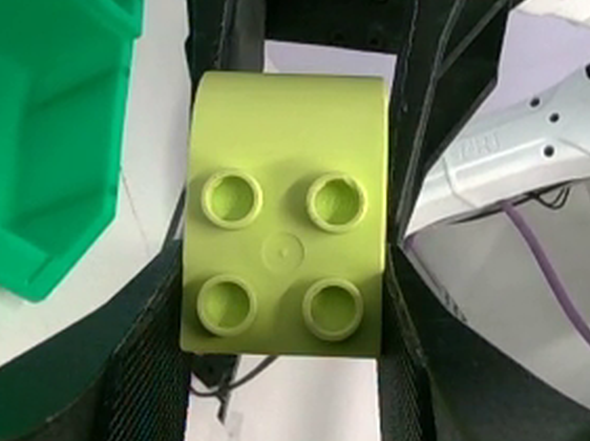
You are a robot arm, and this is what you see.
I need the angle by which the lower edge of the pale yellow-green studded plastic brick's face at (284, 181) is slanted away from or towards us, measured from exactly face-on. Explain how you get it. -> Normal (right, down, forward): (-0.03, -0.13, -0.99)
Result: towards by 10 degrees
